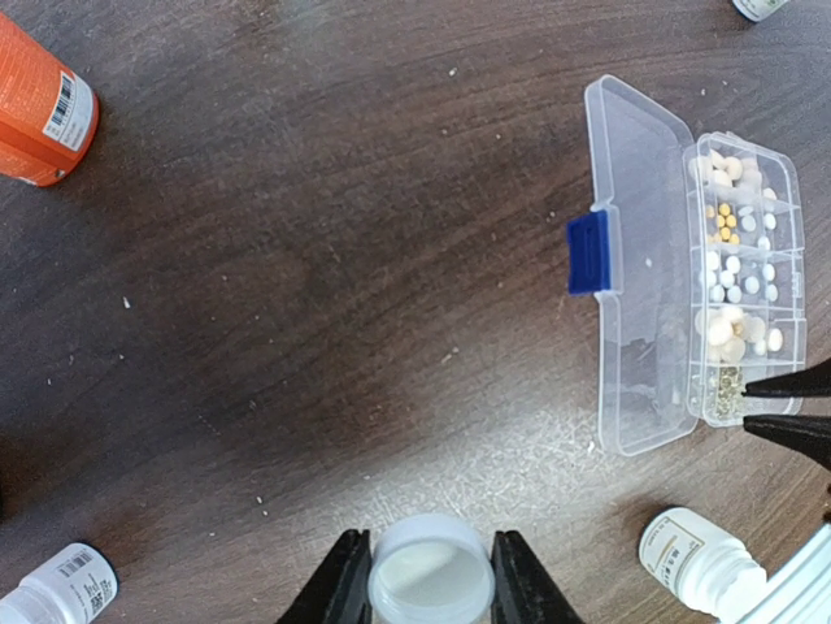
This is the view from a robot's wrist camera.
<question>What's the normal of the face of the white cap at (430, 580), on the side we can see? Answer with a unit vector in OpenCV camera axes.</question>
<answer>[-0.02, -0.14, -0.99]</answer>
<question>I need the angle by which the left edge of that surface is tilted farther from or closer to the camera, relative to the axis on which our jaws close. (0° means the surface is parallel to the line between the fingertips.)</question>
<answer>closer by 1 degree</answer>
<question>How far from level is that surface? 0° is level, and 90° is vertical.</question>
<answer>8 degrees</answer>
